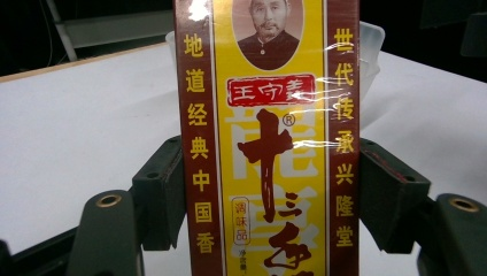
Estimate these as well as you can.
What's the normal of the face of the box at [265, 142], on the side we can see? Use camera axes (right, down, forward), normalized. (0.01, 0.11, -0.99)
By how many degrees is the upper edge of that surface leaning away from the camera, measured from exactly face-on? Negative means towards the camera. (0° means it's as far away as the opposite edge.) -7
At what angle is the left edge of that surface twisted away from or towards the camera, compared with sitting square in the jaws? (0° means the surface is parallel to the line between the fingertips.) towards the camera by 1 degree
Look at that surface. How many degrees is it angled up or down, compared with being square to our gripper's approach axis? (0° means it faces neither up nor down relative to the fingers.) up by 11 degrees
